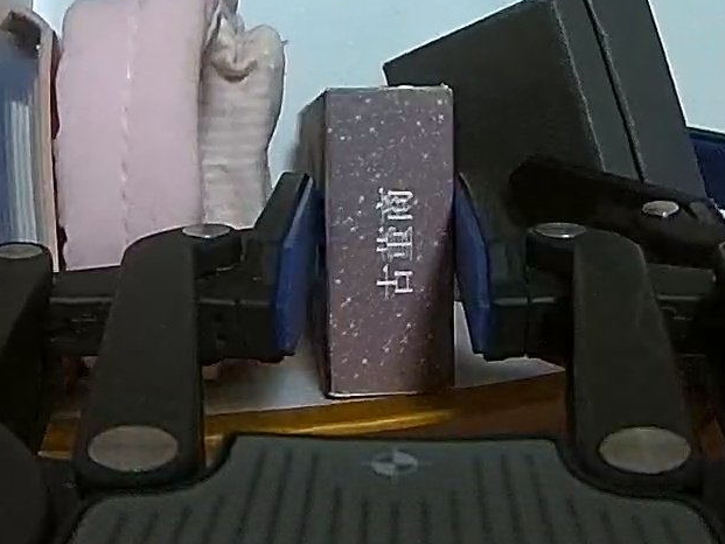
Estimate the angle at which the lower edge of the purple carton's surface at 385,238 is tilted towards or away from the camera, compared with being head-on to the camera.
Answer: 1° away
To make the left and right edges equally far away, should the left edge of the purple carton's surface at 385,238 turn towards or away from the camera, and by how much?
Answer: Turn it 7° away from the camera
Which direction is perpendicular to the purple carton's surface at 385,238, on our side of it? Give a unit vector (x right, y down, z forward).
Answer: [0.10, 0.06, -0.99]
